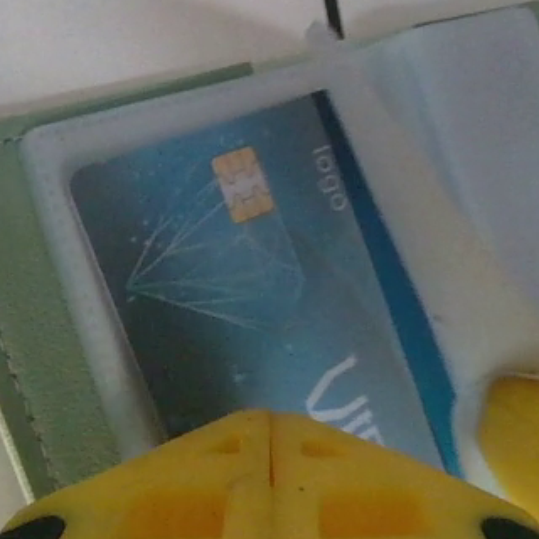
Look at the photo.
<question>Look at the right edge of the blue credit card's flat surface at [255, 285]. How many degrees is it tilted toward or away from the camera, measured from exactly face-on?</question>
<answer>away by 32 deg</answer>
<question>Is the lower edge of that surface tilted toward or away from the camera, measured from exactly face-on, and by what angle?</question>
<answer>toward by 2 deg</answer>
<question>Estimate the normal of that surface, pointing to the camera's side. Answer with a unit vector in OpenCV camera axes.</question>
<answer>x=0.55, y=-0.05, z=-0.84</answer>
